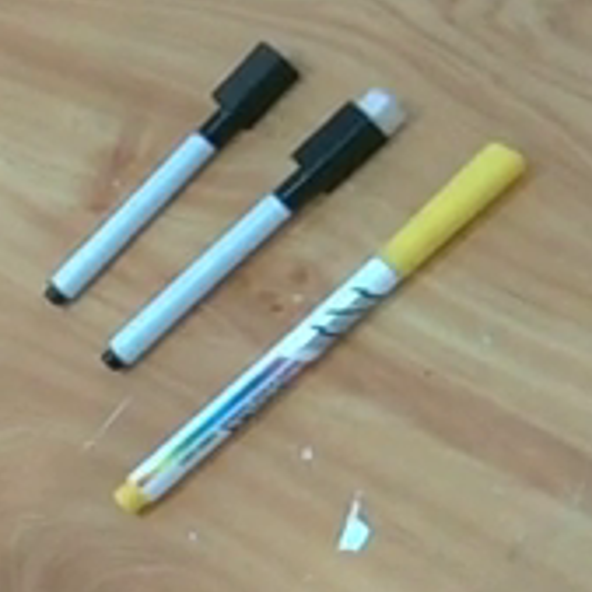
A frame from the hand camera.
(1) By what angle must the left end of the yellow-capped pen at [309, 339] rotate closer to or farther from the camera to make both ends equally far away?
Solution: Turn it closer to the camera by 2 deg.
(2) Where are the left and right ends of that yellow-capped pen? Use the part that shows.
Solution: [124, 506] and [517, 153]
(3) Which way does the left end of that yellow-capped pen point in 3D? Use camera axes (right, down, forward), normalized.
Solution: [-0.72, 0.69, 0.01]
